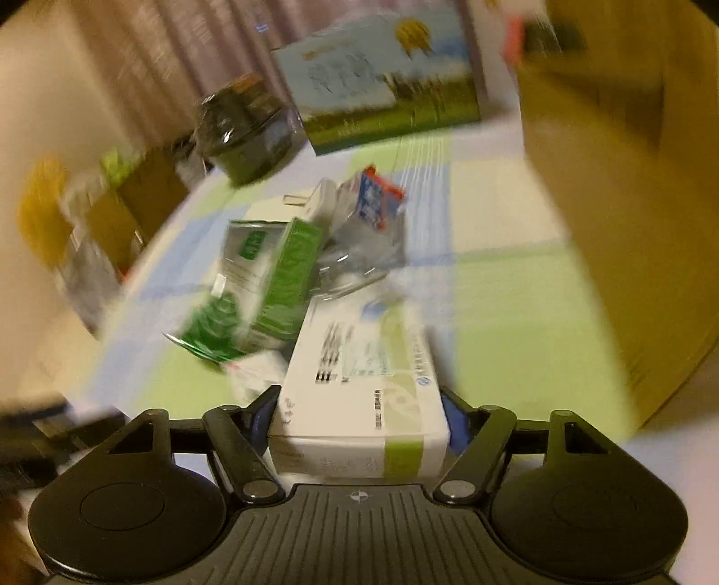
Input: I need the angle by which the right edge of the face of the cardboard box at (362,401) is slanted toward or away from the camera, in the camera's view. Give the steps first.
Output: Normal (right, down, forward): [-0.05, -0.84, -0.53]
Result: Toward the camera by 3°.
